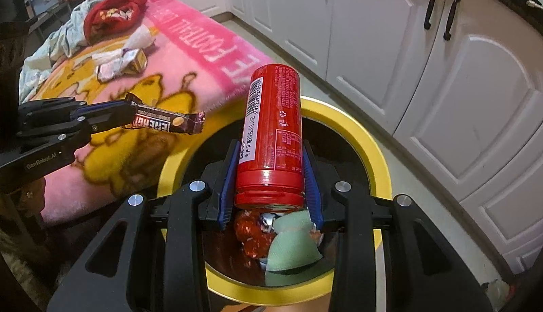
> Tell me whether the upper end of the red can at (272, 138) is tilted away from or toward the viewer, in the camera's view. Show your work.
Ends: upper (276, 63); lower (268, 211)
Axis, lower to upper (right, down, forward): x=0.05, y=-0.92, z=0.39
Result: away from the viewer
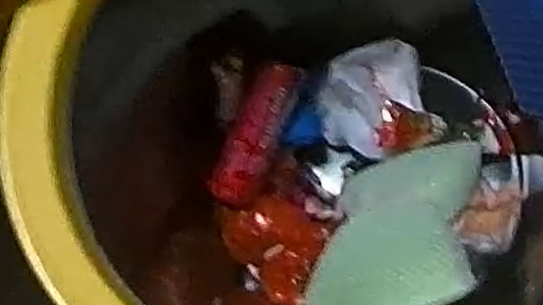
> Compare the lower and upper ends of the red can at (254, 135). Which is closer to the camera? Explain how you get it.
Ends: lower (226, 205); upper (281, 64)
Axis, upper to lower (right, down, forward): x=-0.32, y=0.93, z=0.16
Result: the upper end
